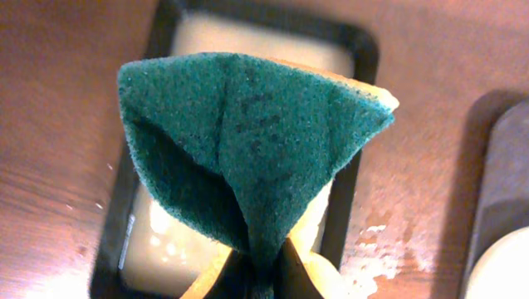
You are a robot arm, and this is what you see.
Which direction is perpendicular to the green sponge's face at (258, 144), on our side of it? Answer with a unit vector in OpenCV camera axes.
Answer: (-0.05, -0.03, -1.00)
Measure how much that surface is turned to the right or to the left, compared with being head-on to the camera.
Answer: 4° left
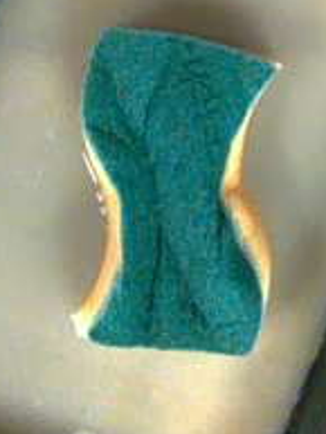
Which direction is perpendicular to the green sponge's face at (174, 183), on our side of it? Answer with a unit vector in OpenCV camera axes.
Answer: (-0.07, 0.19, -0.98)
